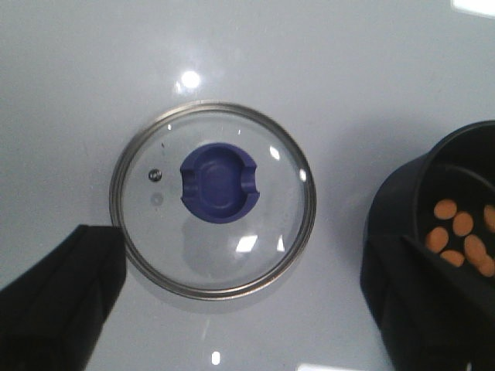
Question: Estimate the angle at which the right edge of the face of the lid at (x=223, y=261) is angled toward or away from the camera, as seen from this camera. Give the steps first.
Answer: Normal (right, down, forward): x=0.14, y=-0.22, z=-0.97
Result: away by 5°

